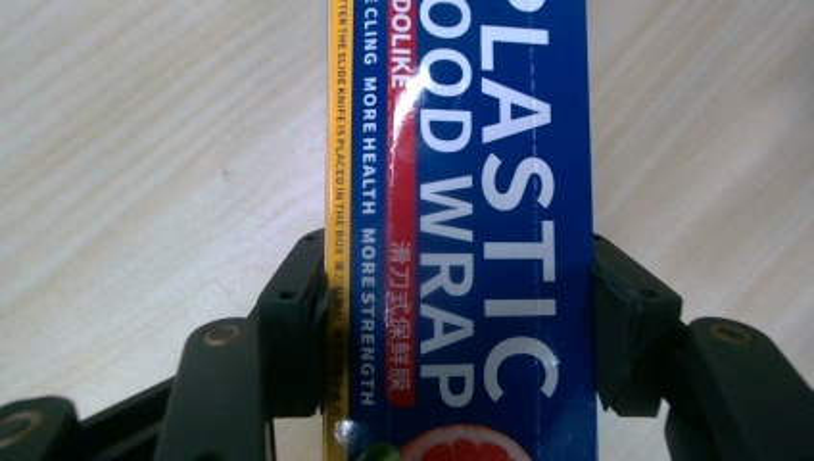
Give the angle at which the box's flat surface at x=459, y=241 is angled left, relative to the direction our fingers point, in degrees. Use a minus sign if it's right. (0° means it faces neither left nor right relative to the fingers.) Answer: -3
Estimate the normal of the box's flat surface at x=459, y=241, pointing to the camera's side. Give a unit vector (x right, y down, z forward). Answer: (0.04, -0.11, -0.99)
